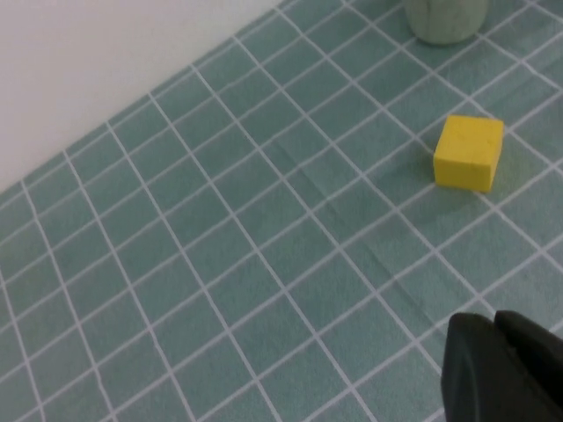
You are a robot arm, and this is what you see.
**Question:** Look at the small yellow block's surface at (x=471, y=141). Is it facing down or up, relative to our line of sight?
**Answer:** Up

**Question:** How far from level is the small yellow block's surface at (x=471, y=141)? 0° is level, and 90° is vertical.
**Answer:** 3 degrees

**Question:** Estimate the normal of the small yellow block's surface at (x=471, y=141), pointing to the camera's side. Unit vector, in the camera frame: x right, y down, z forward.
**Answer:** x=-0.33, y=-0.46, z=-0.82

